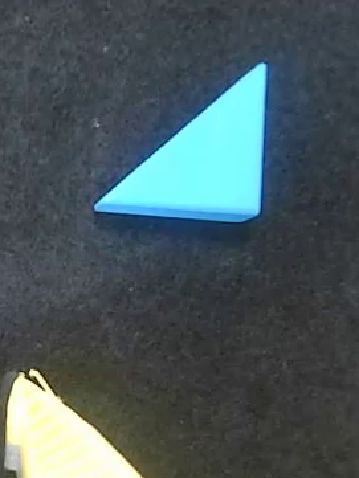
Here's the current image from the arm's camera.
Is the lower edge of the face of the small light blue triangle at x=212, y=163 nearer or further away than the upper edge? Nearer.
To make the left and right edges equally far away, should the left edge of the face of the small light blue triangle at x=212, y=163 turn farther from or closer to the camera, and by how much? Turn it 25° farther from the camera.
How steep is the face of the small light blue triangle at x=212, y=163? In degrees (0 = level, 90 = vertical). 1°.
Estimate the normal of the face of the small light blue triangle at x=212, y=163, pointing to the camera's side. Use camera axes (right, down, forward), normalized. (0.37, -0.09, -0.92)
